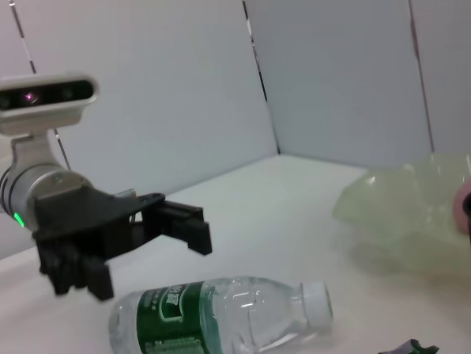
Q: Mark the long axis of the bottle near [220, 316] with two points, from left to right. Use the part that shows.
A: [109, 324] and [331, 310]
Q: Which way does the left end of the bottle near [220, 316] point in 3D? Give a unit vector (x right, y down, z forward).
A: x=-0.99, y=0.09, z=0.07
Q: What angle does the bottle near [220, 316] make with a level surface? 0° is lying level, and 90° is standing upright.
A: 8 degrees.
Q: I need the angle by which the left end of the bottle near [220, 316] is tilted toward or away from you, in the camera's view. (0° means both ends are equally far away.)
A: Away from me by 7 degrees.
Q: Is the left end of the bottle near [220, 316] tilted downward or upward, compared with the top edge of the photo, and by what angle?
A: Downward by 4 degrees.
